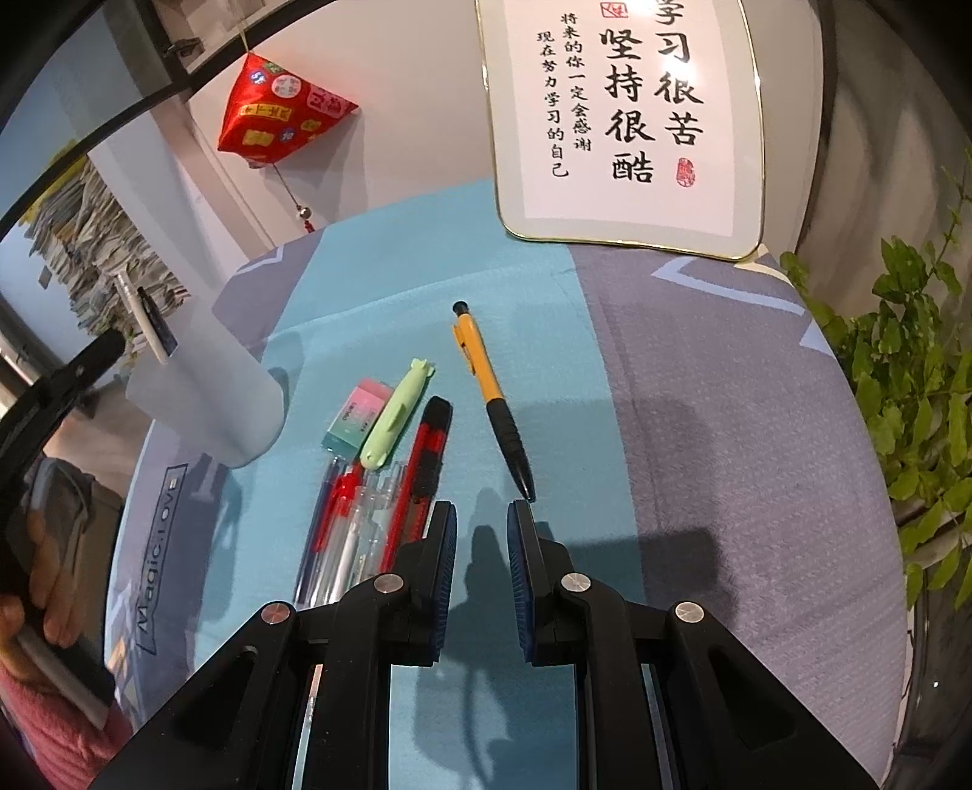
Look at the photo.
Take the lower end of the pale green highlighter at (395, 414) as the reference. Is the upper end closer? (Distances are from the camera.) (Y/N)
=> N
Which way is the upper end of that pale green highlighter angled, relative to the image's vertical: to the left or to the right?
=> to the right
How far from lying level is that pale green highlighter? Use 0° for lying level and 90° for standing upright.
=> 0 degrees
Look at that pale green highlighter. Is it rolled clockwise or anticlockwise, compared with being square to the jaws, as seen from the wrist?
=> clockwise
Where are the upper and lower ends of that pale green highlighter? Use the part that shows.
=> (426, 360) and (366, 469)
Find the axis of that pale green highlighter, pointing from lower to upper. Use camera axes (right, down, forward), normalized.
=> [0.39, -0.81, 0.44]
